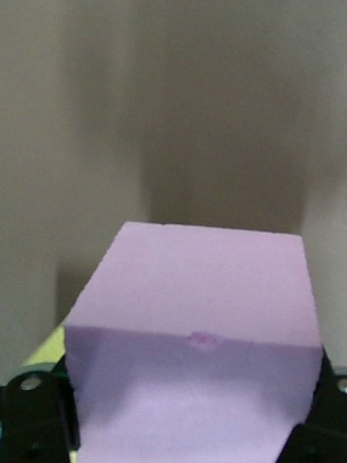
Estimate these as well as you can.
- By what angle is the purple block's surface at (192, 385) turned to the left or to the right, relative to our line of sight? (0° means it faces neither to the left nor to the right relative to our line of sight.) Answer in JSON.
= {"direction": "left", "degrees": 9}
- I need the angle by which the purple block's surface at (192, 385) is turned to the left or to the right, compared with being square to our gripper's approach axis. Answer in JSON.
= {"direction": "left", "degrees": 3}
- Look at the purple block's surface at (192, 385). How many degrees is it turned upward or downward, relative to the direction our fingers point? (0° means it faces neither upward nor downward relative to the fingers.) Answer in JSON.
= {"direction": "down", "degrees": 12}
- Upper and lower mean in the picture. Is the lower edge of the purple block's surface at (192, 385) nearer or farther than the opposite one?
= farther
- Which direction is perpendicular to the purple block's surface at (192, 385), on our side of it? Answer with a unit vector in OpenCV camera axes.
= x=-0.16, y=0.40, z=-0.90
